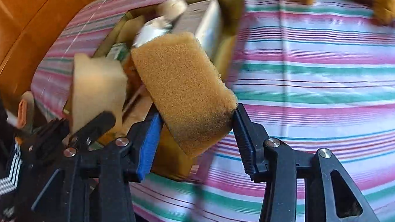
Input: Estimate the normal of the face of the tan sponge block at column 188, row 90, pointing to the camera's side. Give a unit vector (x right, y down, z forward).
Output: (0.04, 0.26, -0.96)
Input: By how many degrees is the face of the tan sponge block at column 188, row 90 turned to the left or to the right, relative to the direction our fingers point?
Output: To the right by 2 degrees.
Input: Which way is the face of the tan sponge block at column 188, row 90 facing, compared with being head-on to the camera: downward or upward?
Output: Downward.
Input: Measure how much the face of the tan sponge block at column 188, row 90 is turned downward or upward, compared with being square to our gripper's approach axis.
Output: Upward by 16 degrees.
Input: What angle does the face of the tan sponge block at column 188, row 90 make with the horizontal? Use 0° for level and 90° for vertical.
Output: 44 degrees.
